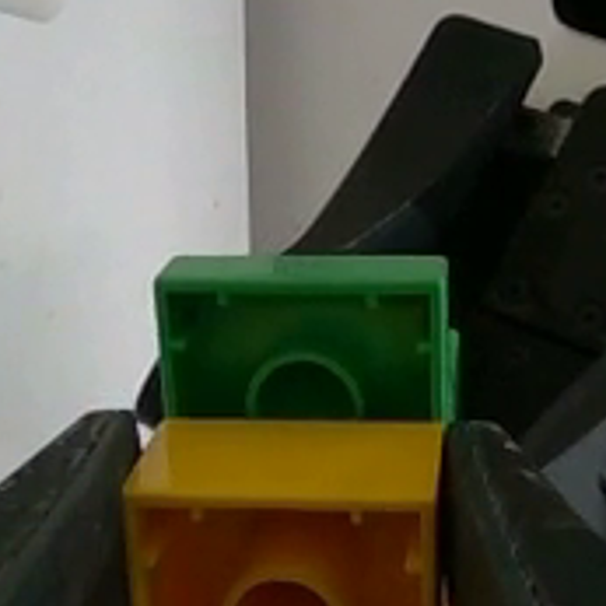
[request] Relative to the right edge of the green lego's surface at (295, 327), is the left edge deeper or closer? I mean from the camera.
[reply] deeper
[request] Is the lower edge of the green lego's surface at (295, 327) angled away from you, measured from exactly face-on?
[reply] yep
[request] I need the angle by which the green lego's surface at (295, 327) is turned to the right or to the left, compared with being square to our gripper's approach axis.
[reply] left by 7 degrees
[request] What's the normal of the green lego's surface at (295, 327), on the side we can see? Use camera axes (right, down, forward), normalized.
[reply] x=-0.14, y=0.34, z=-0.93
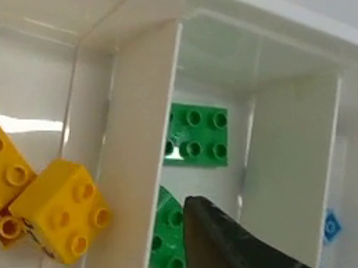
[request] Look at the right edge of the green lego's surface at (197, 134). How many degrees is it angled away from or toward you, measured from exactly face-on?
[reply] away by 32 degrees
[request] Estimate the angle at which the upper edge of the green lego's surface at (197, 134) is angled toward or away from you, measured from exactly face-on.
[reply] away by 6 degrees
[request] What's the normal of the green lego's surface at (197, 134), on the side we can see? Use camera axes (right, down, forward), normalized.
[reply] x=0.50, y=-0.09, z=-0.86
